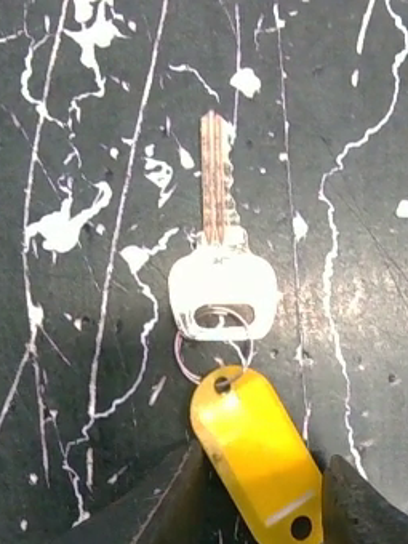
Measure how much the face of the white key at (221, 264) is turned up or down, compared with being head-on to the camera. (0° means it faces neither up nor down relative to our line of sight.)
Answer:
up by 8°
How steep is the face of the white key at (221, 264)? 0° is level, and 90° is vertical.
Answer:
1°
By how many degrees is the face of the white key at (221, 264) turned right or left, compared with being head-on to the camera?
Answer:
right by 4°
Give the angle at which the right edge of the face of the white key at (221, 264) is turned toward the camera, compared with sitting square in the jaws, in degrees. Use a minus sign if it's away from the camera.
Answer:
-8
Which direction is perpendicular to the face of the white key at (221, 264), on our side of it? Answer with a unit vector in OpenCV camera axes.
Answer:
(0.04, -0.13, -0.99)
